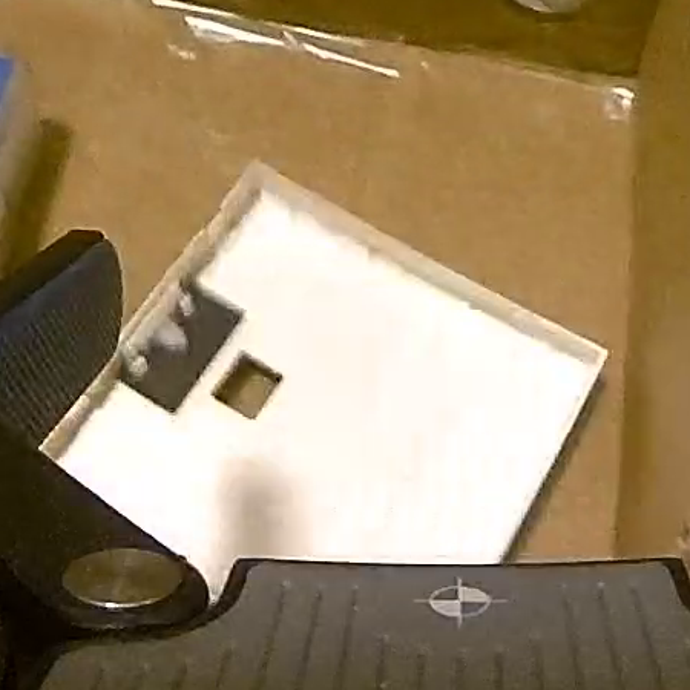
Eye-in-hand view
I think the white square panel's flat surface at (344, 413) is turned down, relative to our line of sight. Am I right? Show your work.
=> Normal (right, down, forward): x=0.01, y=-0.47, z=-0.88
Result: no
